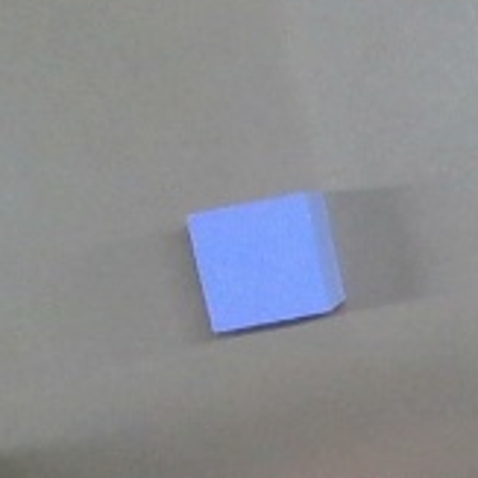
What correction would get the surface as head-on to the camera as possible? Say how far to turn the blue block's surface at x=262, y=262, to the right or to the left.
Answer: Turn it to the right by 12°
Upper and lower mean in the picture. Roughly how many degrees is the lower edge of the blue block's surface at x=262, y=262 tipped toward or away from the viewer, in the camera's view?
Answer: Away from the viewer by 7°
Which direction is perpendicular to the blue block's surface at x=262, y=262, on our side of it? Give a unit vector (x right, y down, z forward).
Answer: (-0.22, 0.09, -0.97)
